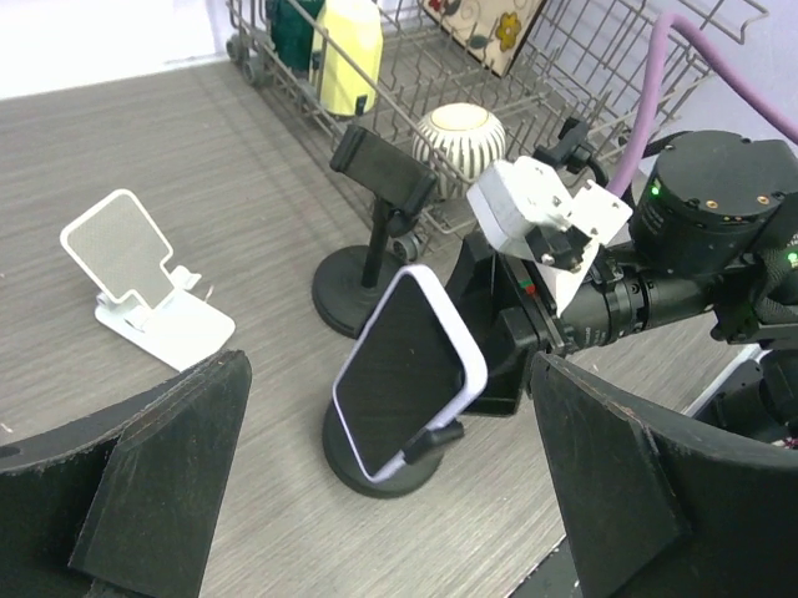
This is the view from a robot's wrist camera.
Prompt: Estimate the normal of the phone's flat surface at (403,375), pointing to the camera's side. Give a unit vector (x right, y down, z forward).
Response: (-0.83, 0.15, -0.54)

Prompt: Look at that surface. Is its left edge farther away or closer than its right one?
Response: Farther away

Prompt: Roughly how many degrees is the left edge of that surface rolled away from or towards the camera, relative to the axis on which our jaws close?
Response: 57° away from the camera

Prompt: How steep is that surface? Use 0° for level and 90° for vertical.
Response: 81°

